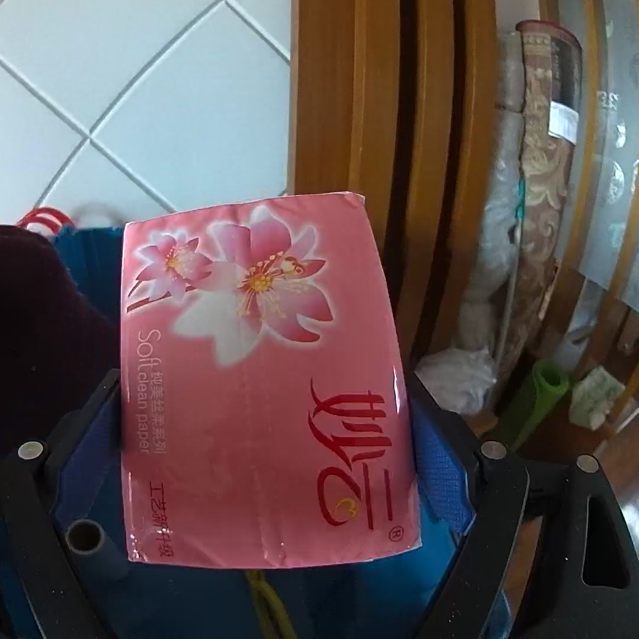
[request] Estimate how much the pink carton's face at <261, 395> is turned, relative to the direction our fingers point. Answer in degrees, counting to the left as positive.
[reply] 6
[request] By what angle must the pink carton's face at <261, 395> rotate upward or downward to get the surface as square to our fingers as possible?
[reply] Turn it down by 40°.
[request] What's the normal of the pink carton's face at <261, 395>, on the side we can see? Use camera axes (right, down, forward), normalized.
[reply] [0.07, -0.31, -0.95]
